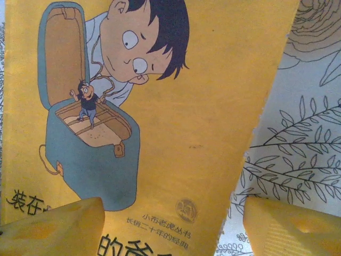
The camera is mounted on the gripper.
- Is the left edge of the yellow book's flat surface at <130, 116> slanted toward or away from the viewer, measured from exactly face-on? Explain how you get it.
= Normal (right, down, forward): [-0.40, 0.11, -0.91]
Result: away from the viewer
